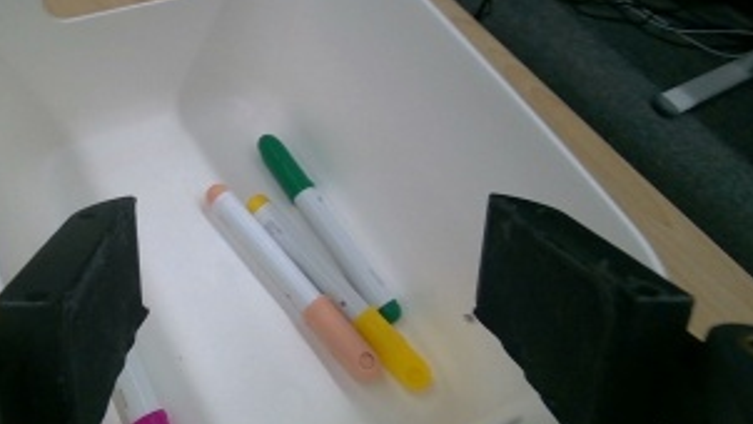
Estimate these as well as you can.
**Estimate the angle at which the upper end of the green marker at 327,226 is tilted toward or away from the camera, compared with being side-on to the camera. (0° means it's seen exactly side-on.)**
16° away

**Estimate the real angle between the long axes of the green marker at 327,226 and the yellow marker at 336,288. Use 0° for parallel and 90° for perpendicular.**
8°

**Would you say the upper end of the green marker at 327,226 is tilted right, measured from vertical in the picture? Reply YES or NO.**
NO

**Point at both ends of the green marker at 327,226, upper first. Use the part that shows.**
262,136 and 395,320

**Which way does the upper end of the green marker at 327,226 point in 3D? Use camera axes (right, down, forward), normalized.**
[-0.59, -0.77, 0.23]

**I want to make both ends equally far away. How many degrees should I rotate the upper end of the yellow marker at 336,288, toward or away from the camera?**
turn it 11° toward the camera

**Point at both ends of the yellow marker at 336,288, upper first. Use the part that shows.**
252,198 and 429,386

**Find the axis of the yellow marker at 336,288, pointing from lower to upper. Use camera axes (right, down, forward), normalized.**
[-0.70, -0.68, 0.23]

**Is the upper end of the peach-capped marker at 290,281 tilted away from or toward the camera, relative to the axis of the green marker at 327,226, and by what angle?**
1° toward

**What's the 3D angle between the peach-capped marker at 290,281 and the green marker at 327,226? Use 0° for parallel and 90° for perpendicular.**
8°

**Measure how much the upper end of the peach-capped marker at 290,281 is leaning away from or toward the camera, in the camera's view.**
12° away

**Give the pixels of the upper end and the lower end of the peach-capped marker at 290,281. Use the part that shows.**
208,189 and 377,378

